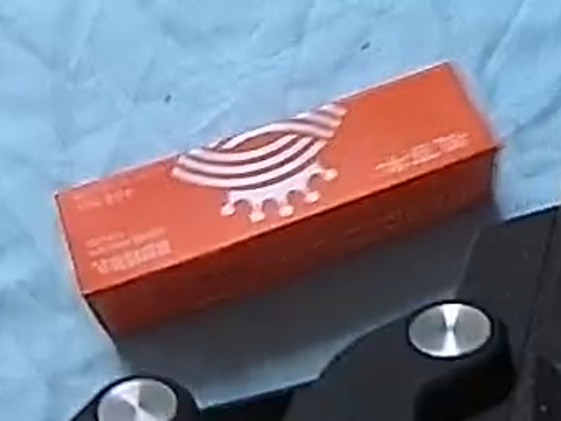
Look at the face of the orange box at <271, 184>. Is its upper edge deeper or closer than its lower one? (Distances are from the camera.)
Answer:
deeper
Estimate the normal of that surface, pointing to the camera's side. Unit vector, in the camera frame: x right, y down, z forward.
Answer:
[-0.11, -0.42, -0.90]
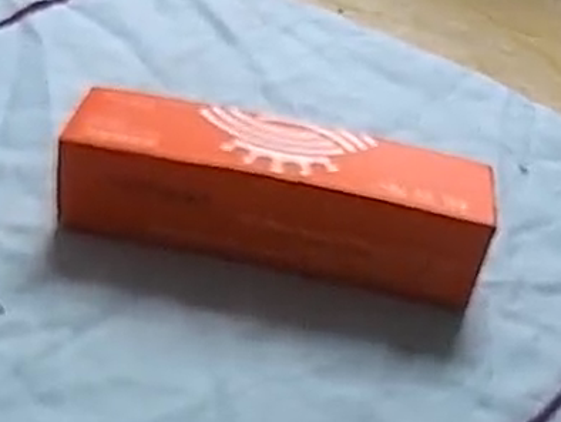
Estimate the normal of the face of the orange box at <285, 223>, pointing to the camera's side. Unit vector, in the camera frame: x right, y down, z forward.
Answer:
[-0.14, 0.53, -0.83]
